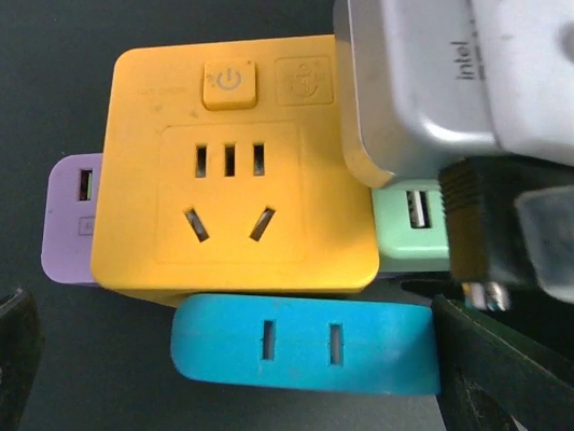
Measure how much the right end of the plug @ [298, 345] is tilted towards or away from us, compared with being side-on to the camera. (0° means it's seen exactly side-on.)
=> 8 degrees away from us
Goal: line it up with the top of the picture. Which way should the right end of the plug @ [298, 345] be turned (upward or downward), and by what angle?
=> turn it 3 degrees upward
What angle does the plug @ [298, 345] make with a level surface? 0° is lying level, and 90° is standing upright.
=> 5 degrees
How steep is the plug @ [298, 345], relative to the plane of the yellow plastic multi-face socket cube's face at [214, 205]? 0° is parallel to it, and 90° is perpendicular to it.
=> 6 degrees
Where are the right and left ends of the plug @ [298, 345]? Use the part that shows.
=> [436, 352] and [171, 338]
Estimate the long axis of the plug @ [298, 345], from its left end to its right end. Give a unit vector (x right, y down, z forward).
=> x=0.99, y=0.04, z=0.09
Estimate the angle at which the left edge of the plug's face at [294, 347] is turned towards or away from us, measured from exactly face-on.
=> 6 degrees towards us
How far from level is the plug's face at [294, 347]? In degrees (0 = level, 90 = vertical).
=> 5 degrees
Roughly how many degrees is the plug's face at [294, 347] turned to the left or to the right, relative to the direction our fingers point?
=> 1 degree to the left
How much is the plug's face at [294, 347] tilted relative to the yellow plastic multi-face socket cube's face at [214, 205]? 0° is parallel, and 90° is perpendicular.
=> 6 degrees
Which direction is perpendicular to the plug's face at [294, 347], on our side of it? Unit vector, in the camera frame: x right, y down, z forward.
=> x=0.10, y=-0.16, z=-0.98
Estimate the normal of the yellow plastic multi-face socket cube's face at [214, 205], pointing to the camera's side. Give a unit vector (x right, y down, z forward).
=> x=0.00, y=-0.21, z=-0.98
